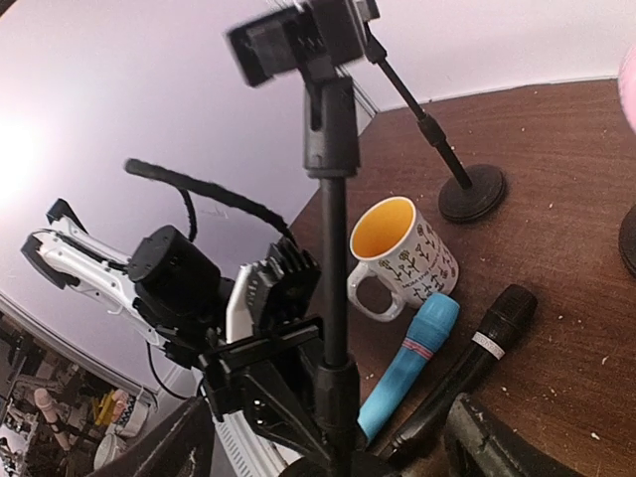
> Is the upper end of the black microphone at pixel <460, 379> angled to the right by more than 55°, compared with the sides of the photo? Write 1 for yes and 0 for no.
0
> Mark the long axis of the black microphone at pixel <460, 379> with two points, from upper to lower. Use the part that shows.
<524, 288> and <386, 462>
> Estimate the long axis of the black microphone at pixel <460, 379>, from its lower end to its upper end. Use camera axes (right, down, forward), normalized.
[0.60, -0.80, 0.00]
